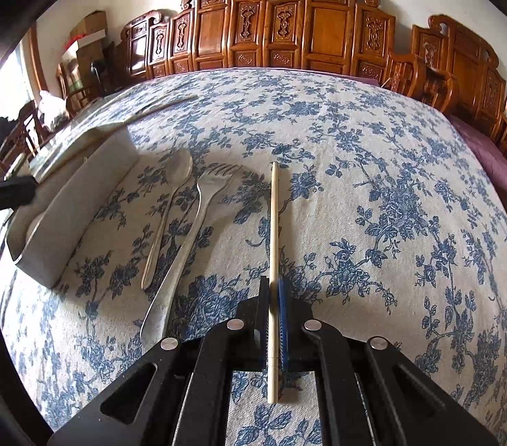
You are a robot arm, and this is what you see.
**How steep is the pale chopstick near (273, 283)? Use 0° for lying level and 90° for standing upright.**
0°

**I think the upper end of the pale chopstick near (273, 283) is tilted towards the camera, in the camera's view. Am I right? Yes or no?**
No

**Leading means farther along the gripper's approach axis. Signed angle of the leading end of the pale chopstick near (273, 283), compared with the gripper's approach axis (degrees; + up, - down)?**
41

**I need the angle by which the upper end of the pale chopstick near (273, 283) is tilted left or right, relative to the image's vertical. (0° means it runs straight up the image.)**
0°

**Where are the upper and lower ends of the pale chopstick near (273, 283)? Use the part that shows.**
(274, 162) and (273, 403)

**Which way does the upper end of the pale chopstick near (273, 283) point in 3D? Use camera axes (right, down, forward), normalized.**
x=0.06, y=-0.80, z=0.59

